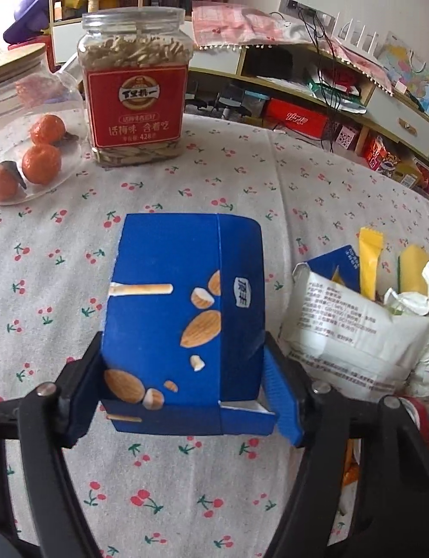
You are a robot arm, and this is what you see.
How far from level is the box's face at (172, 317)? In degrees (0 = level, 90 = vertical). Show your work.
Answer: Normal (right, down, forward): x=0.06, y=-0.49, z=-0.87
Up: x=0.20, y=-0.48, z=-0.86
Result: 8 deg
